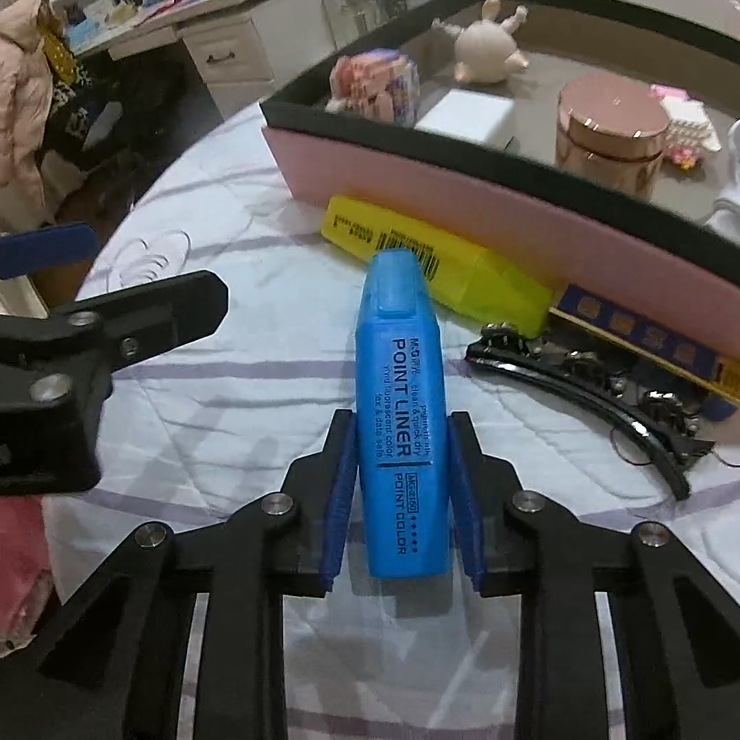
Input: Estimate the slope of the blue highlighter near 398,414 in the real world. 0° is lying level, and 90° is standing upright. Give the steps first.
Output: Ends: upper 389,250; lower 409,577
Axis, lower to upper (right, down, forward): (-0.03, -0.93, 0.35)
Up: (-0.22, -0.42, -0.88)
Result: 5 degrees.
